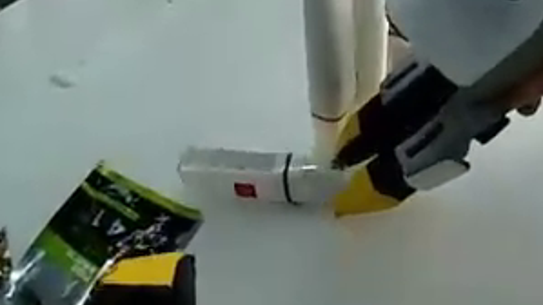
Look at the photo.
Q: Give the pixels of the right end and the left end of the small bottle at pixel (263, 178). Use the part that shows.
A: (348, 187) and (179, 164)
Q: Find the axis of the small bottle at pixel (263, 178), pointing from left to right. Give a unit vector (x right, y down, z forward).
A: x=0.96, y=0.10, z=-0.27
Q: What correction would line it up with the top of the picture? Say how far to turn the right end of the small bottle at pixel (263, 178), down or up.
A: Turn it up by 8°
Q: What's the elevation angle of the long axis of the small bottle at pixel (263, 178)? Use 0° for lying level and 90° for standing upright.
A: 1°
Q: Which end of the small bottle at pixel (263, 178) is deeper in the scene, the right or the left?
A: Left
